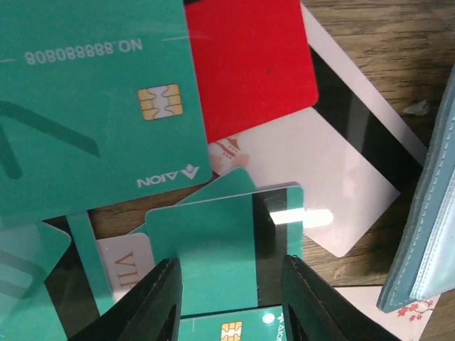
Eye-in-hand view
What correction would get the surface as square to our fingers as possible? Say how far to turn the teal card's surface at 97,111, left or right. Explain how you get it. Normal (right, down, forward): [0.23, 0.32, -0.92]
Fingers: [0.01, -0.41, 0.91]
Result: turn it left by 14 degrees
